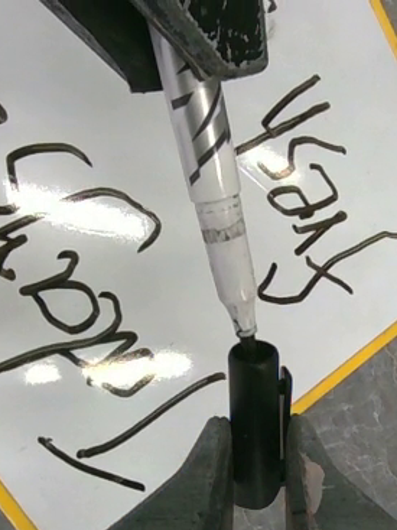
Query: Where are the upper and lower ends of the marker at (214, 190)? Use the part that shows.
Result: (174, 24) and (249, 337)
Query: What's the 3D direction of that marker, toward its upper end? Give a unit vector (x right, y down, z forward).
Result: x=-0.24, y=-0.92, z=-0.31
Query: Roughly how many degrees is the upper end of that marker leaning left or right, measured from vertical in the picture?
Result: 13 deg left
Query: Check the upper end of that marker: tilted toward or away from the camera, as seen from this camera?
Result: Toward
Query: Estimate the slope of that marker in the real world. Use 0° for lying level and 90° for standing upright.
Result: 8 deg
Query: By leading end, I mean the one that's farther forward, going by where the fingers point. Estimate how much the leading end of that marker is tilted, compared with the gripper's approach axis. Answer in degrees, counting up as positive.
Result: 67
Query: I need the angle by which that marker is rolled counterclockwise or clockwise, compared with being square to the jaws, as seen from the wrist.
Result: 12 deg counterclockwise
